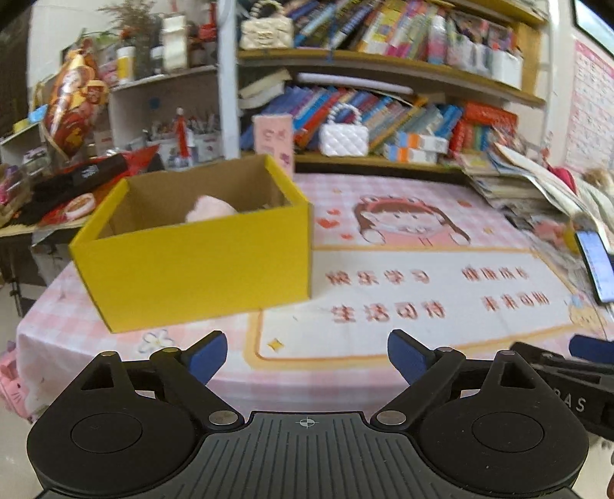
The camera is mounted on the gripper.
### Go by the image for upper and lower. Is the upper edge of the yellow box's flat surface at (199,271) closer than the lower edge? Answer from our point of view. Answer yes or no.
Yes.

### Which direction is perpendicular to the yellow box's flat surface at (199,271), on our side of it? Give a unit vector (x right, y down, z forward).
x=0.30, y=0.52, z=-0.80

